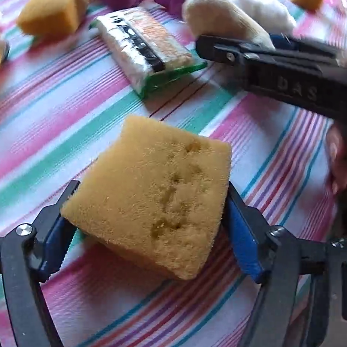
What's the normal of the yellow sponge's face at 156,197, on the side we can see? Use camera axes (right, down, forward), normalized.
[0.19, -0.38, -0.90]
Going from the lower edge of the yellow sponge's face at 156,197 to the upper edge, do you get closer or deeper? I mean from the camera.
Deeper.
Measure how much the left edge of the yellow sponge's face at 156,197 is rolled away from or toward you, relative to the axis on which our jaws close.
5° toward me.
